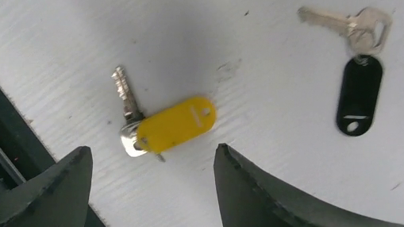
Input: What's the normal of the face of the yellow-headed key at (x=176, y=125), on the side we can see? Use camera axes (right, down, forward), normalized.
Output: [0.19, 0.16, -0.97]
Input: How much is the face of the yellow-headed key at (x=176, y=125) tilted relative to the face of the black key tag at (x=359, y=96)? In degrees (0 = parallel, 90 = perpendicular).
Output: 8 deg
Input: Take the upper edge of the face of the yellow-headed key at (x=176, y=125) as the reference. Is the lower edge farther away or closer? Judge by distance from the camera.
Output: farther away
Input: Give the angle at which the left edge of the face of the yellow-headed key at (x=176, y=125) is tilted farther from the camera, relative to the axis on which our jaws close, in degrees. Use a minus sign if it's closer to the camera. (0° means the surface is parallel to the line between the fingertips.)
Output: -4
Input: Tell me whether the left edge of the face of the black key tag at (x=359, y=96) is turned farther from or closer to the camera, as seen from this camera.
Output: closer to the camera
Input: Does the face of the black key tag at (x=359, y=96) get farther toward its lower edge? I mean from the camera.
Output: yes
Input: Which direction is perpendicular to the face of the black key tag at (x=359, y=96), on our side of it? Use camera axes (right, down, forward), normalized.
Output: [0.09, 0.25, -0.96]
